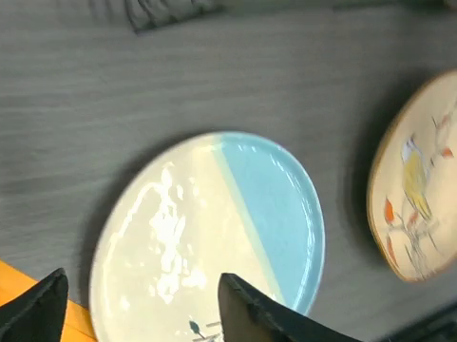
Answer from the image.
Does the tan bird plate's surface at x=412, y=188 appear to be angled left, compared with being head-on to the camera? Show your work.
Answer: Normal (right, down, forward): x=0.60, y=0.07, z=-0.80
Result: no
